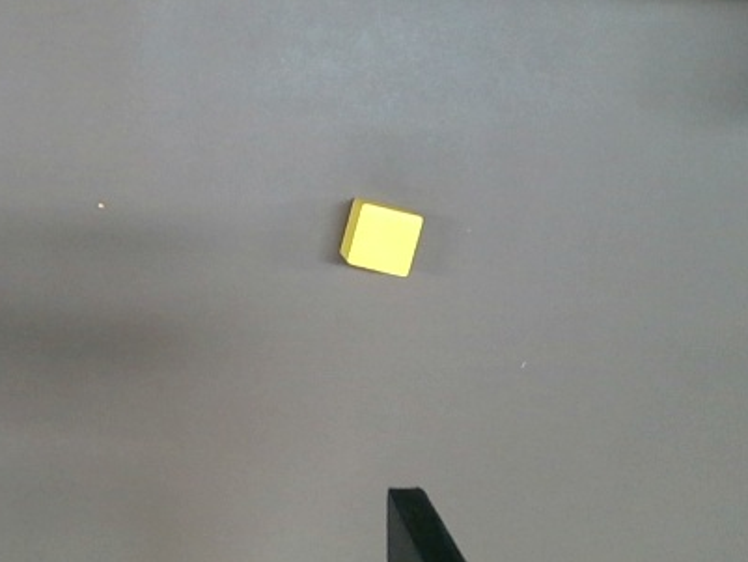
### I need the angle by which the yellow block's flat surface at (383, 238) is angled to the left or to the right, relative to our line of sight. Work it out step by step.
Normal (right, down, forward): x=0.12, y=0.13, z=-0.98
Result: 8 deg to the right

